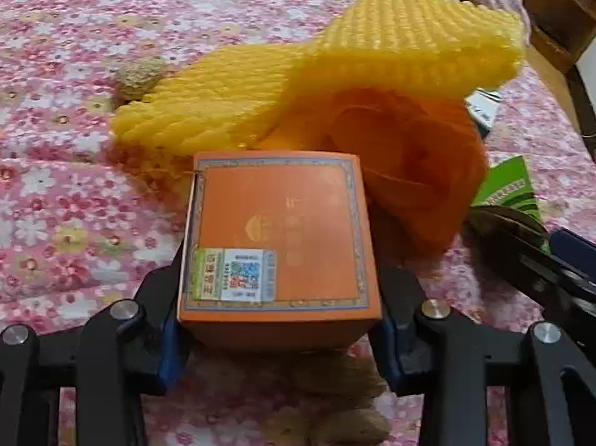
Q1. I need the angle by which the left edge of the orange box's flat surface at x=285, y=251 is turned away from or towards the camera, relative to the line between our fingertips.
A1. towards by 1 deg

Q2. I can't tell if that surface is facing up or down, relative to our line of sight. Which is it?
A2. up

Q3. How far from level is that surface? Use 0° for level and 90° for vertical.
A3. 14 deg

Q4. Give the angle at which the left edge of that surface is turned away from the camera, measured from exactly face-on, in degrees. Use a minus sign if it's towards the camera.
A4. -2

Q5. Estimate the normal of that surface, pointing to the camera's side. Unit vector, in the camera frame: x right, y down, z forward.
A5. x=0.06, y=-0.40, z=-0.91

